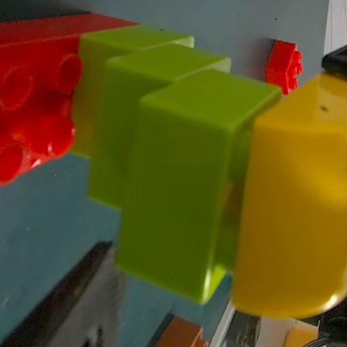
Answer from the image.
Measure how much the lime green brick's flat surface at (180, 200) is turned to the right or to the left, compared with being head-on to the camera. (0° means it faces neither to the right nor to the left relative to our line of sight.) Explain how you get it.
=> Normal (right, down, forward): (-0.47, 0.28, -0.84)
Result: 28° to the left
